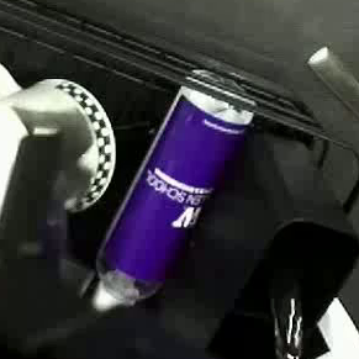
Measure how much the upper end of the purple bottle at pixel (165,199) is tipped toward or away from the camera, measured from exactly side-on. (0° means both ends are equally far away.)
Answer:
24° toward the camera
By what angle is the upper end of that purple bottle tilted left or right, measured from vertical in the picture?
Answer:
28° right
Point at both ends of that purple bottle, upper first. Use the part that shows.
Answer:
(221,96) and (108,306)
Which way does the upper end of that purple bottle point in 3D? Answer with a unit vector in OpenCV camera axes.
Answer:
(0.44, -0.82, -0.37)
